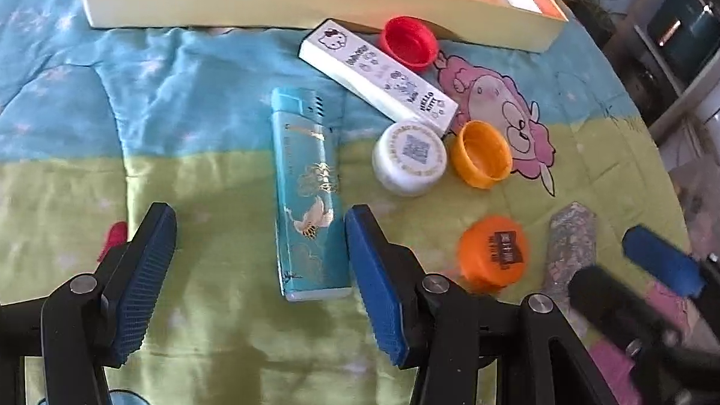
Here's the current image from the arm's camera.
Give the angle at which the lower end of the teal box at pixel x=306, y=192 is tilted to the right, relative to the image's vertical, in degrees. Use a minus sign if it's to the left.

5

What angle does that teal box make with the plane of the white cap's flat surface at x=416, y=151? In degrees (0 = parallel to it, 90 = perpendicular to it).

0 deg.

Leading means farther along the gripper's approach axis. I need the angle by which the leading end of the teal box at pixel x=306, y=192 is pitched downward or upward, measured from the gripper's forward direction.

Upward by 41 deg.

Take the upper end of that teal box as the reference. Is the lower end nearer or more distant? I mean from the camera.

Nearer.

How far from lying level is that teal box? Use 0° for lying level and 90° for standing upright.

1 deg.

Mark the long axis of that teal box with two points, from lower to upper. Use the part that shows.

x=315, y=299 and x=295, y=85

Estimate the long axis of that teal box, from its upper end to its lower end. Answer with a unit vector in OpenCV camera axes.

x=0.15, y=0.93, z=-0.32

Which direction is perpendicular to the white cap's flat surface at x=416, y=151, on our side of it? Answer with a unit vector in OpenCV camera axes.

x=0.30, y=-0.36, z=-0.88

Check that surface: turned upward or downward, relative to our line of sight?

Upward.

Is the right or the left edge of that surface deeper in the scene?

The right edge.

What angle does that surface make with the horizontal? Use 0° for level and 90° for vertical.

2 deg.

